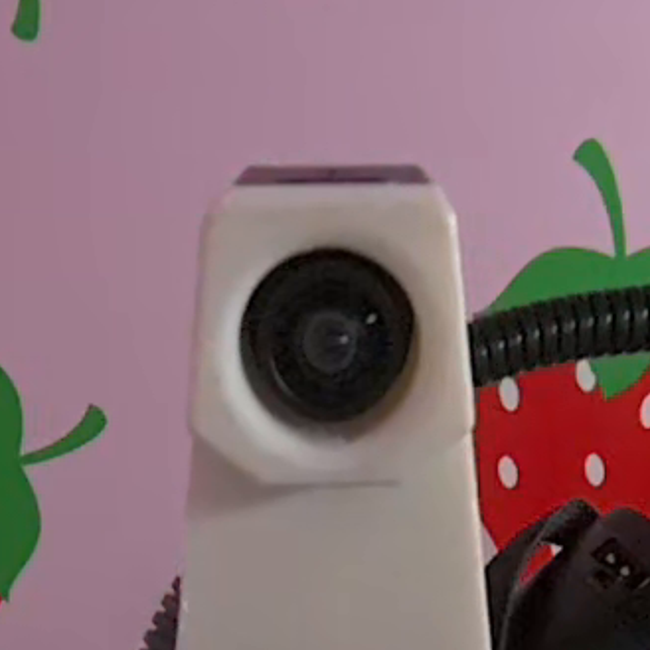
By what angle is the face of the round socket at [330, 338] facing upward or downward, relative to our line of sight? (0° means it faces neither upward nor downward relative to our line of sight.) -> downward by 9 deg
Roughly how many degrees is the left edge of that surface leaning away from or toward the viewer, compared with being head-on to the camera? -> toward the viewer by 2 deg
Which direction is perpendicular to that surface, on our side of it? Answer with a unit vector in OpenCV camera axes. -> (0.03, 0.15, -0.99)
